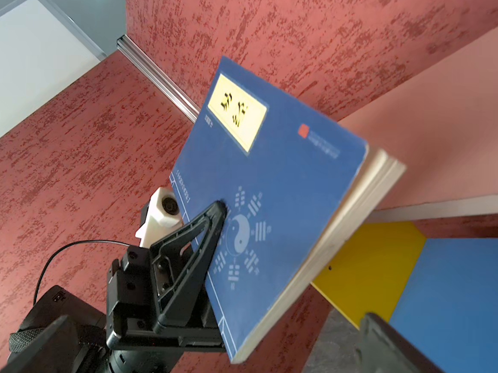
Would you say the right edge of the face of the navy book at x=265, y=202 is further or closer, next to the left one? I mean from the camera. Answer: Closer.
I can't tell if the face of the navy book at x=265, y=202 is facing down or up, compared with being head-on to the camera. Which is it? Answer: Up.
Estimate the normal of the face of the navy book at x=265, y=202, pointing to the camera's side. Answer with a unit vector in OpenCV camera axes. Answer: (-0.79, -0.21, -0.57)
